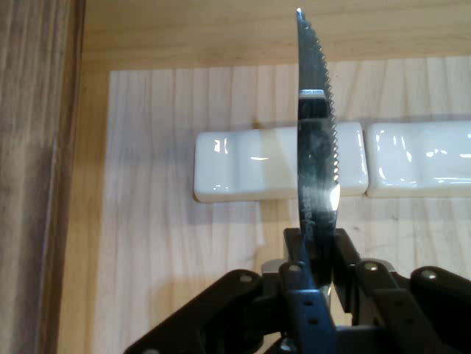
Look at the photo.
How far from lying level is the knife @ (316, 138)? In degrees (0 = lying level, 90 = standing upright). 13 degrees
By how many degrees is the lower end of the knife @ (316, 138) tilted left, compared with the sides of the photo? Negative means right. -3
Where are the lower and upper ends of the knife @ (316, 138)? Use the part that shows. (322, 262) and (310, 7)
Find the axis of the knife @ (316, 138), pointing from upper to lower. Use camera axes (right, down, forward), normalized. [0.05, 1.00, 0.00]
